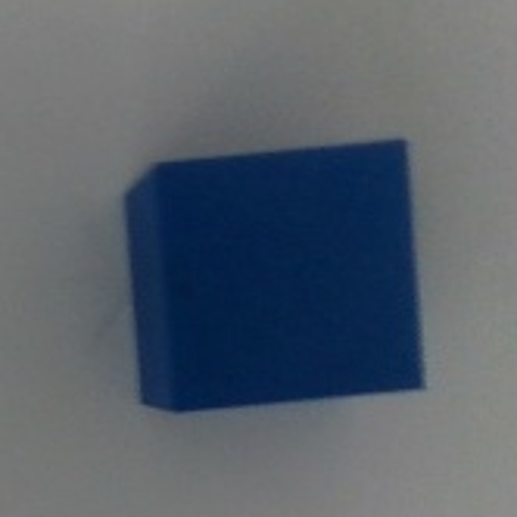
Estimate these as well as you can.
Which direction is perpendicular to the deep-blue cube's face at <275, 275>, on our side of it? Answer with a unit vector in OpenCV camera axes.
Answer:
[0.17, -0.04, -0.99]
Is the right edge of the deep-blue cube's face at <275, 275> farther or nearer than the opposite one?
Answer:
farther
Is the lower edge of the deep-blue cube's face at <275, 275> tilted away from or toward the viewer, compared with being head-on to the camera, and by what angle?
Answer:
toward by 1 deg
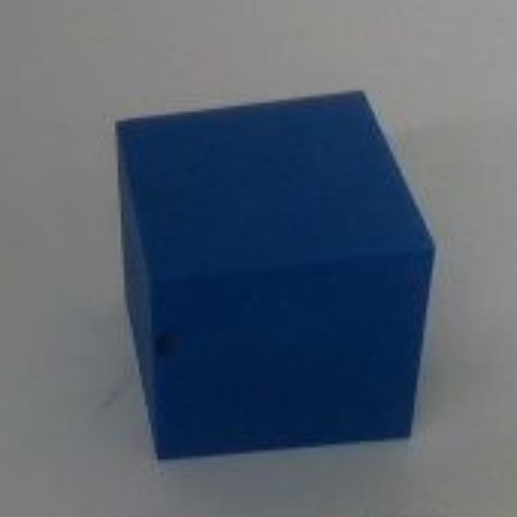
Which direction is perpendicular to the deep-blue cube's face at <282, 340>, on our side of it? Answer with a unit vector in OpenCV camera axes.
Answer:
[0.18, 0.66, -0.73]
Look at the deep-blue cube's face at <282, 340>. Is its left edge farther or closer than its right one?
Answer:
closer
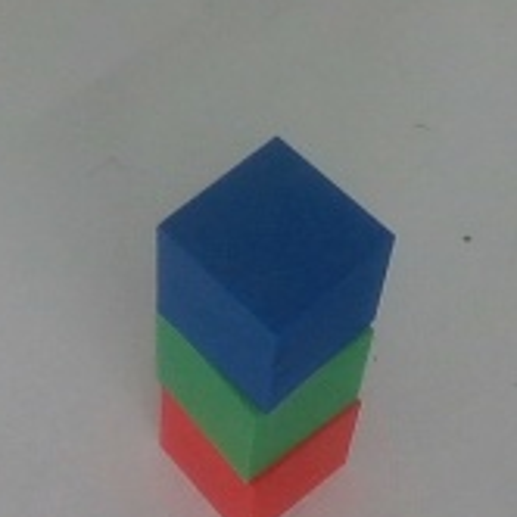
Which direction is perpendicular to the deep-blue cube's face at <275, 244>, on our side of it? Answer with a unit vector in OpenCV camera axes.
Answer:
[0.02, -0.44, -0.90]
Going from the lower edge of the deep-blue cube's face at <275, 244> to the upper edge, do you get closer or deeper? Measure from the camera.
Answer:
deeper
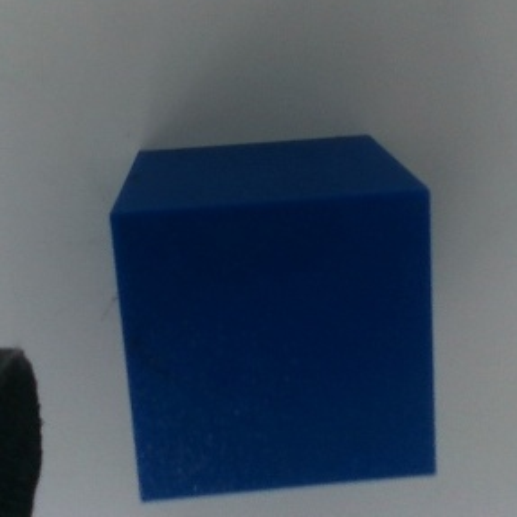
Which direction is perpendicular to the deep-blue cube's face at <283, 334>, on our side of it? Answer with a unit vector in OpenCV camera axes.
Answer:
[0.01, 0.32, -0.95]
